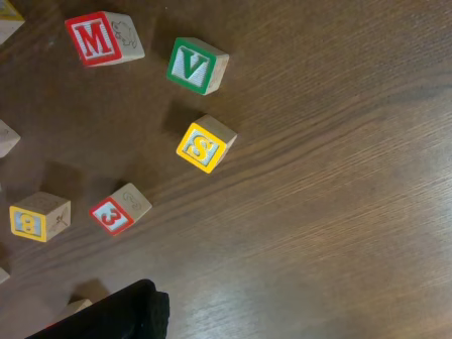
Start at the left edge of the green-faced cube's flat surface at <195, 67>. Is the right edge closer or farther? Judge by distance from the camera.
Closer.
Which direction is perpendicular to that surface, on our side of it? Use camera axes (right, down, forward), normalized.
x=-0.30, y=0.36, z=-0.88
